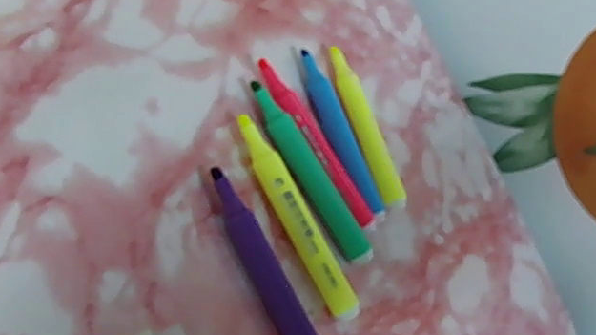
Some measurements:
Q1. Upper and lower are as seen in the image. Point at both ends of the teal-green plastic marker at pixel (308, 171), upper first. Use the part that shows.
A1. (252, 82) and (365, 261)

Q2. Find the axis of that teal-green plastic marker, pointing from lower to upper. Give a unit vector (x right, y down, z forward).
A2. (-0.54, -0.84, -0.07)

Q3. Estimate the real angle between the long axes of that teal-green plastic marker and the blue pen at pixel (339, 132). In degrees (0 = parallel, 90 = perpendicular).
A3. 15°.

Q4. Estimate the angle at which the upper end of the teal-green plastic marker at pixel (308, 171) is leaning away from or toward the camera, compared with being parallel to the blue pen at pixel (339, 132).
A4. Toward by 13°.

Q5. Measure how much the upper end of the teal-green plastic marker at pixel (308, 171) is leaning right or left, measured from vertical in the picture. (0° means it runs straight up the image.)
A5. Left by 32°.

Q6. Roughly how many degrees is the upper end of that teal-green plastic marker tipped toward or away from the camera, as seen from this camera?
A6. Toward by 5°.

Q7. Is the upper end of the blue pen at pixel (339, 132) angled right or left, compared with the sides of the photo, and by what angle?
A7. Left by 26°.

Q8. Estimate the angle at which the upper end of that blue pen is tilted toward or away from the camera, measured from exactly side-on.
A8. Away by 11°.

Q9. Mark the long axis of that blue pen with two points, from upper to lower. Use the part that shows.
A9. (300, 51) and (378, 214)

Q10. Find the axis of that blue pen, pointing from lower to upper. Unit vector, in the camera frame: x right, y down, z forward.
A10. (-0.42, -0.89, 0.17)

